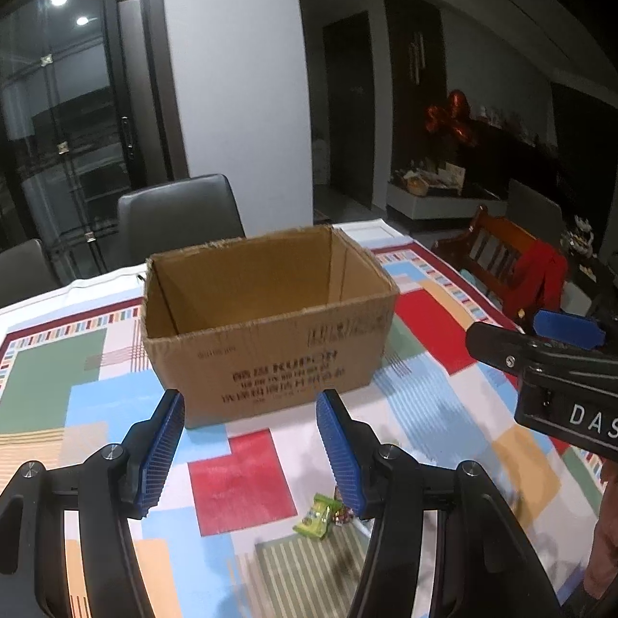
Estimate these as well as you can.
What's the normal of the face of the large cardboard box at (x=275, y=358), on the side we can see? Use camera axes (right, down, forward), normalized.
x=0.34, y=0.63, z=-0.70
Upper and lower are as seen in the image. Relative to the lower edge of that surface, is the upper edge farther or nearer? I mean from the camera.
Nearer
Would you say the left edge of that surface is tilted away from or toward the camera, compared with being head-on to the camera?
Toward the camera
